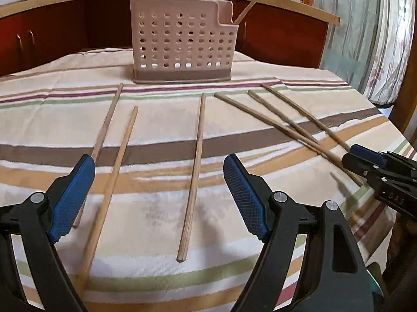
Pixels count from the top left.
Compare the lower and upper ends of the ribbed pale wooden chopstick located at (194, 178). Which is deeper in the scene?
upper
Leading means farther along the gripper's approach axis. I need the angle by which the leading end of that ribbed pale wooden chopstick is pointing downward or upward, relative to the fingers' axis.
19 degrees up
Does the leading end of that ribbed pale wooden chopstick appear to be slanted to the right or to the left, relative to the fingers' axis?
right
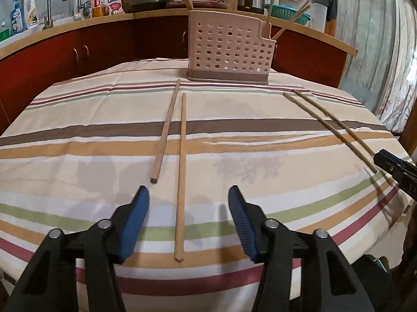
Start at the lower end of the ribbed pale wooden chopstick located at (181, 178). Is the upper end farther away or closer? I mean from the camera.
farther away
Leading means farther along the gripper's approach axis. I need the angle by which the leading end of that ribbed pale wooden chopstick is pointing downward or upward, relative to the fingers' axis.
26 degrees up
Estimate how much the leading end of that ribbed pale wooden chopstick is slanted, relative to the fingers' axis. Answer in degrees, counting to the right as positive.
0
